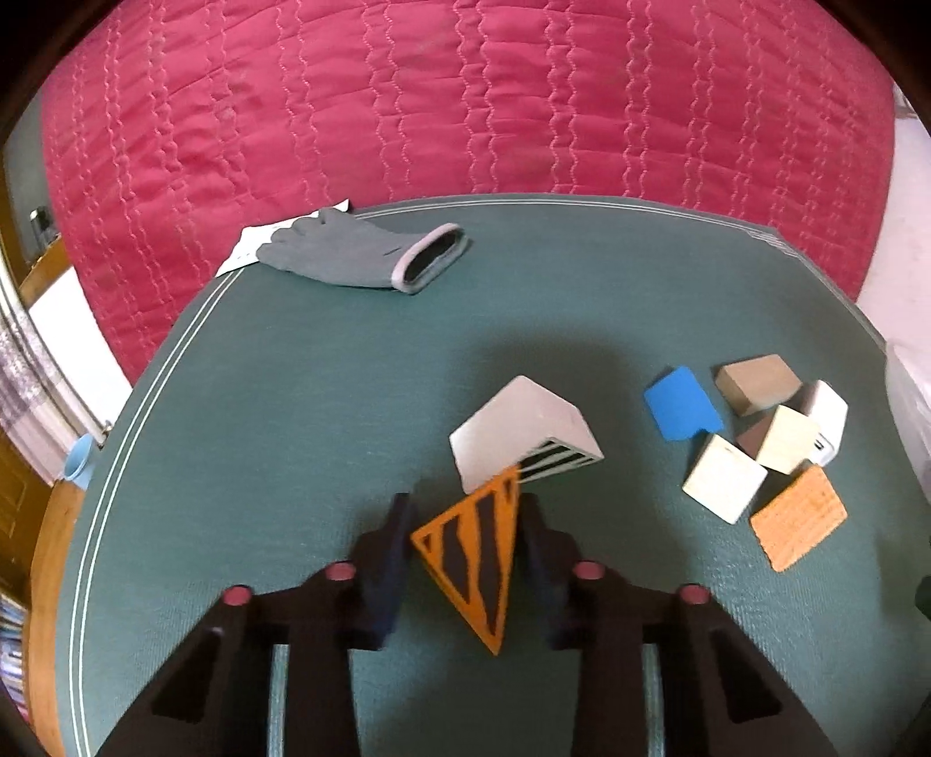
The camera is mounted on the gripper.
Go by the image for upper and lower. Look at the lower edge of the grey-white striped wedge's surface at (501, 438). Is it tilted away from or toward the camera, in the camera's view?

Toward the camera

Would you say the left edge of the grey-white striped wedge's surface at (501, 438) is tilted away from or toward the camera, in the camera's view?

Away from the camera

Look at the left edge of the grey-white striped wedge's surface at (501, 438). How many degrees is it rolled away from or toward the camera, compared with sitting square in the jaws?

Away from the camera by 45 degrees

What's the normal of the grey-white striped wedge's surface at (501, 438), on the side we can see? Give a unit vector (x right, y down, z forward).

x=-0.71, y=-0.34, z=-0.62

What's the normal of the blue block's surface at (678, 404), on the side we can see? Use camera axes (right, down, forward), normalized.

x=-0.72, y=-0.39, z=-0.57

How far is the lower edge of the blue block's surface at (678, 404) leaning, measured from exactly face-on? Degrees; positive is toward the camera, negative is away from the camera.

21

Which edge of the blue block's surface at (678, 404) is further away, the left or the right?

The left edge

